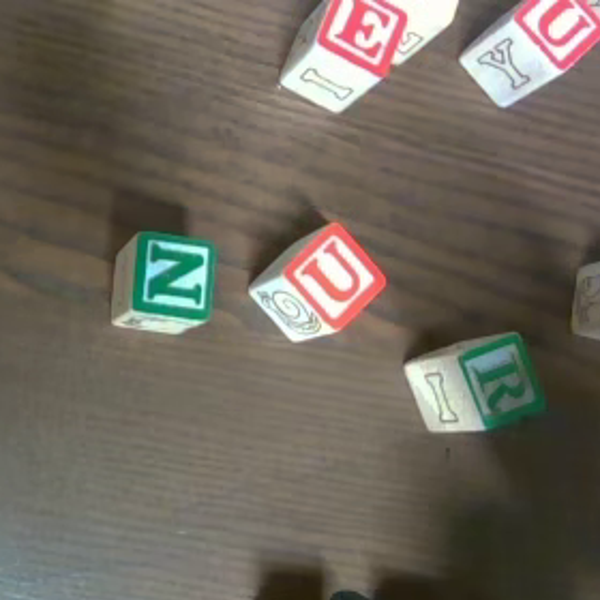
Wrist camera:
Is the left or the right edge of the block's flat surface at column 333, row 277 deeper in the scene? the right edge
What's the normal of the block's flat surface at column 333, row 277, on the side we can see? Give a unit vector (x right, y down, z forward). [0.44, -0.18, -0.88]
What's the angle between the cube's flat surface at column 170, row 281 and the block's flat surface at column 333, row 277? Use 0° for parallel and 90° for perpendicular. 0 degrees
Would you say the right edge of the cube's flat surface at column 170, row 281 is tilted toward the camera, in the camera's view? no
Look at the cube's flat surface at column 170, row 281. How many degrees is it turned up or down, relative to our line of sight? up by 13 degrees
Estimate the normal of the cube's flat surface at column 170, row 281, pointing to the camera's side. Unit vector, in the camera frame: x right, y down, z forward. [0.45, -0.18, -0.88]
